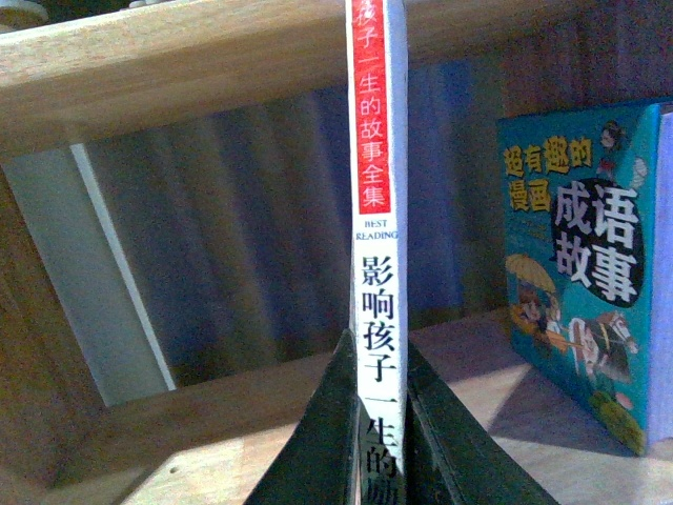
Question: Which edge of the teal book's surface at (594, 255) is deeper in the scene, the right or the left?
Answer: Left.

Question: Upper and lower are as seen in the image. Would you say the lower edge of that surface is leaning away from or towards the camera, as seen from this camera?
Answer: Away.

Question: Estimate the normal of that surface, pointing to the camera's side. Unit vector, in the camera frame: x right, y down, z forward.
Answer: [-0.96, 0.24, -0.11]

